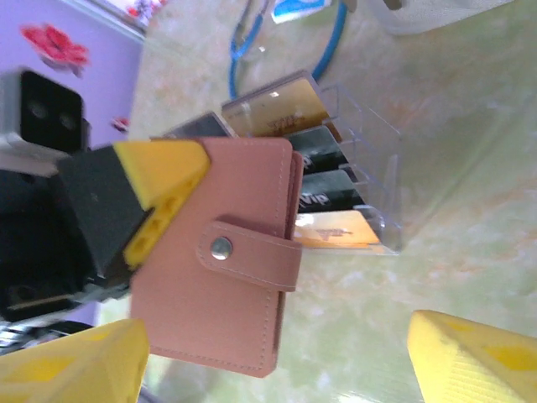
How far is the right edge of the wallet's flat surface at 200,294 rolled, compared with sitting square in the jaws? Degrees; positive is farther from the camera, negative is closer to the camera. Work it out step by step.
Normal (right, down, forward): [-0.28, -0.14, -0.95]
Line between the fingertips: [1.00, -0.03, -0.02]
Result: -15
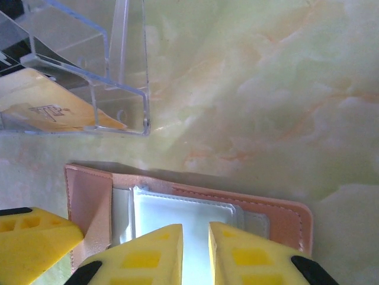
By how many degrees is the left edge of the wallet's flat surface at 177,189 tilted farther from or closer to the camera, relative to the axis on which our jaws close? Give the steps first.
Normal (right, down, forward): [-0.54, 0.08, -0.84]
Line between the fingertips: [1.00, -0.03, -0.02]
Result: farther by 32°
